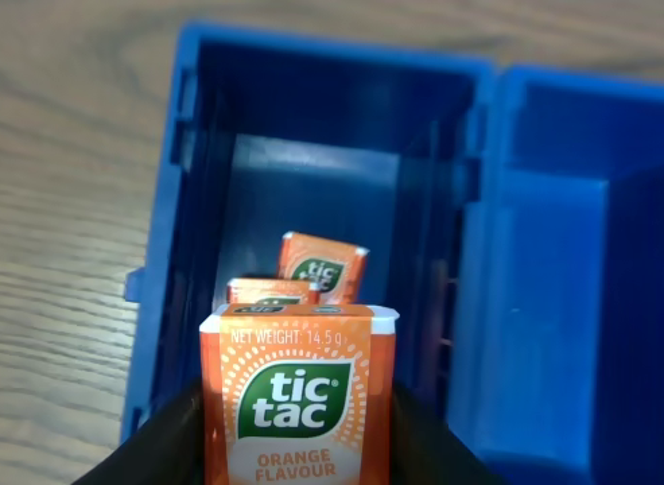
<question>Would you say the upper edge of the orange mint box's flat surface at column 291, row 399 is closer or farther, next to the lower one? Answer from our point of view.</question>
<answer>closer</answer>
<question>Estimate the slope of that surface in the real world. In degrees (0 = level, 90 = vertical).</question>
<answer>12°</answer>
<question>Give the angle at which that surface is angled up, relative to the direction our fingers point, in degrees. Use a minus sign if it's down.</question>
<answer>20</answer>
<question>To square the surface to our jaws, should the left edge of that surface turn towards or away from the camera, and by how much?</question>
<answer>turn it 3° away from the camera</answer>
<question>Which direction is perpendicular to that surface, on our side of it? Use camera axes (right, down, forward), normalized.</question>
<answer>x=0.08, y=0.11, z=-0.99</answer>
